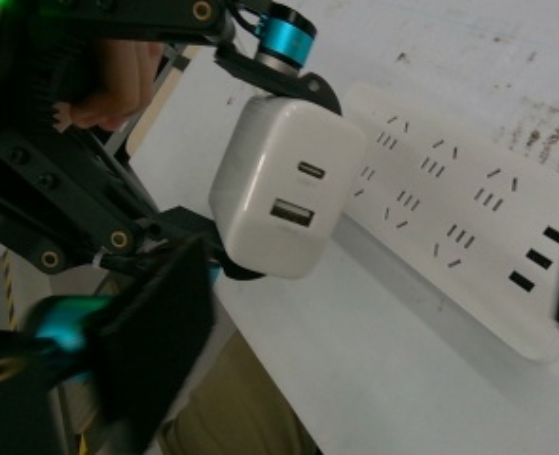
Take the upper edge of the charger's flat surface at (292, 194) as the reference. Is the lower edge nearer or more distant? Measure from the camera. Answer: more distant
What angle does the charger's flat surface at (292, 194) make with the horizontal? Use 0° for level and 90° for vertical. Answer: 60°
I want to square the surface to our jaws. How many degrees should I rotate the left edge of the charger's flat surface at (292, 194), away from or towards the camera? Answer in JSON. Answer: {"turn": "away", "degrees": 14}
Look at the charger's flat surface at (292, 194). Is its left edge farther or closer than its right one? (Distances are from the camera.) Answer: closer
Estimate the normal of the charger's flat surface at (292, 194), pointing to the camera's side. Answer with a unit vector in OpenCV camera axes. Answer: (0.11, 0.28, -0.95)
